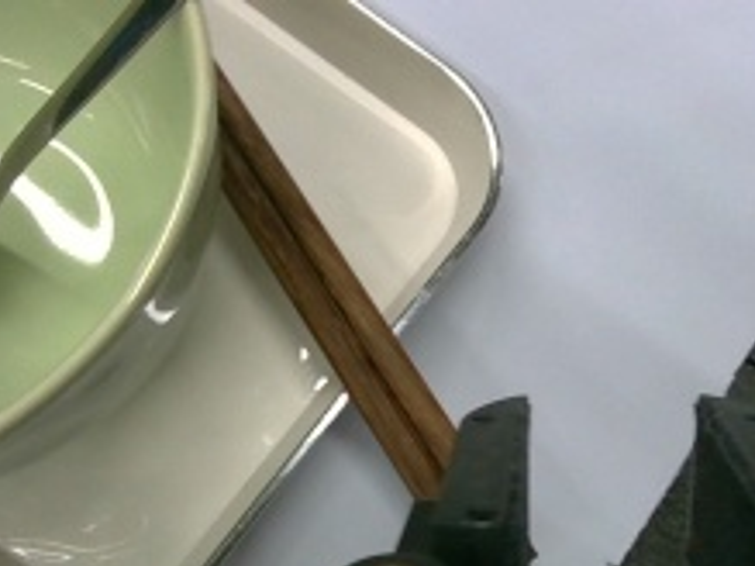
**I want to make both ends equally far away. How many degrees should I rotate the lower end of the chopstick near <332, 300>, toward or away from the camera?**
Turn it 23° away from the camera.

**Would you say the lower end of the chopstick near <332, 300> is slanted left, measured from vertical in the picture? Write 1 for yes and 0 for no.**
0

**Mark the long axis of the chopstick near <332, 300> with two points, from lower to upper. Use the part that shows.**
<449, 488> and <196, 81>

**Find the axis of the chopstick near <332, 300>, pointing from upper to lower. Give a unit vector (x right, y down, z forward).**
[0.49, 0.79, -0.36]

